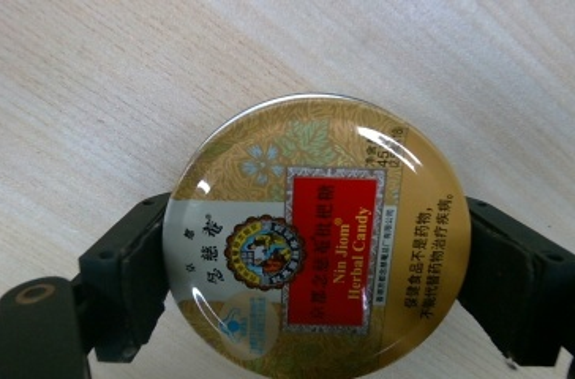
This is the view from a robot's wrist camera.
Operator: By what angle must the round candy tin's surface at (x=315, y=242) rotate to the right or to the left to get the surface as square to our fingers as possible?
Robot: turn it to the right by 1°
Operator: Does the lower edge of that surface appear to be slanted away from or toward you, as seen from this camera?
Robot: away from me
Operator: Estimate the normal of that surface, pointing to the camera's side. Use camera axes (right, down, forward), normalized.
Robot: (0.02, 0.23, -0.97)
